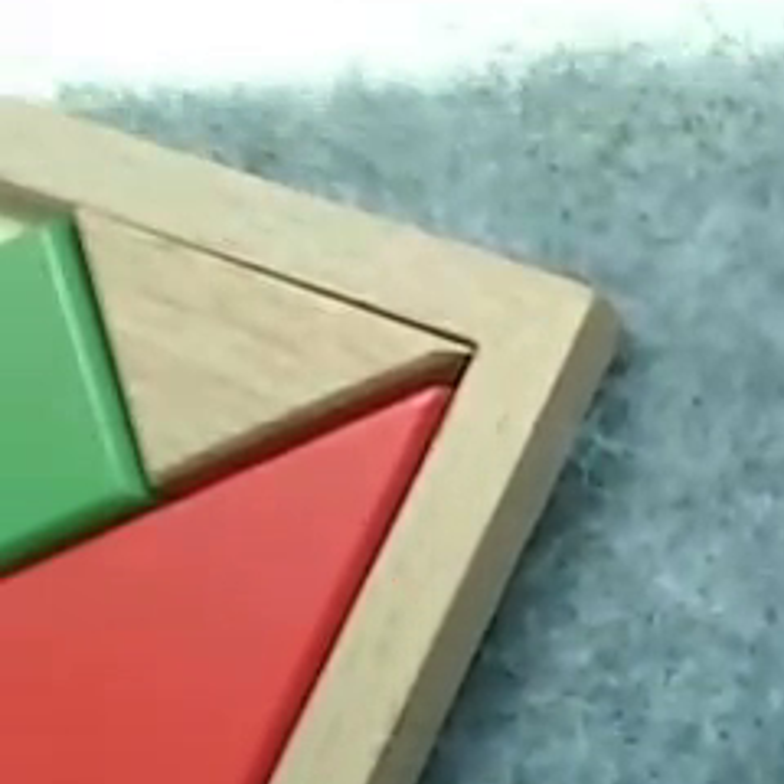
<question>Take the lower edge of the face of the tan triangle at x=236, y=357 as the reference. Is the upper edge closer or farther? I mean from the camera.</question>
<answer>Farther.</answer>
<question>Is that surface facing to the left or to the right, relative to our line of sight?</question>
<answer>Left.</answer>
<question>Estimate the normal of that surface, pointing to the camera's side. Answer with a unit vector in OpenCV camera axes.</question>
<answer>(-0.44, -0.35, -0.83)</answer>
